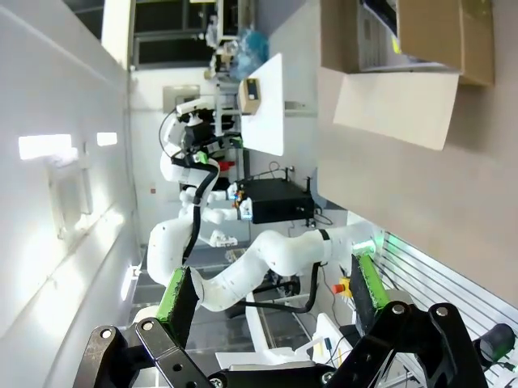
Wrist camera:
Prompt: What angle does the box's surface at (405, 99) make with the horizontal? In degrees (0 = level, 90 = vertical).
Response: 3°

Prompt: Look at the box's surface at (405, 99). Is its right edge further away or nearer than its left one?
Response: nearer

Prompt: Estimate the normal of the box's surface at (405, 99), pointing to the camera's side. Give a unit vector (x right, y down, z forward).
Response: x=-0.96, y=0.04, z=-0.26

